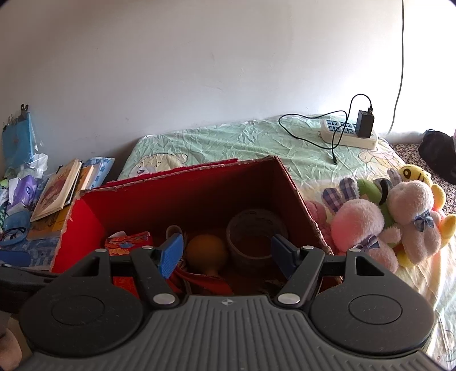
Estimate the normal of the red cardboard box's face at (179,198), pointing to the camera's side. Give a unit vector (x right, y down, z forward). x=0.15, y=0.61, z=-0.77
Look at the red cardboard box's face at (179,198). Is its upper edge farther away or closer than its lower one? closer
